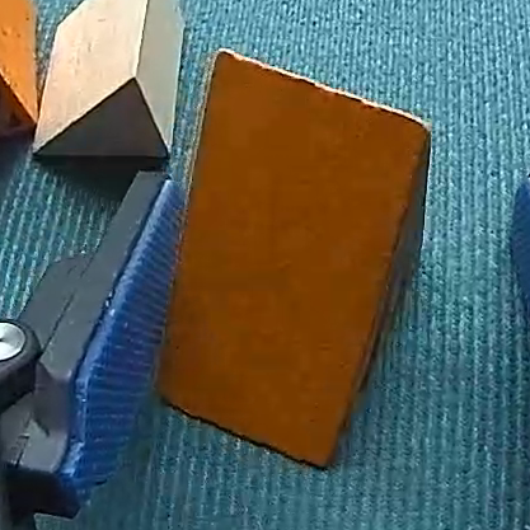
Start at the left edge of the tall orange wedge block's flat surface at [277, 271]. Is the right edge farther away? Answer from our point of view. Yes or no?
no
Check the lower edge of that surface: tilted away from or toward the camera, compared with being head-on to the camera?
away from the camera
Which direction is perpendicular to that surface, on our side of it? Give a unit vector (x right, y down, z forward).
(-0.33, 0.32, -0.89)
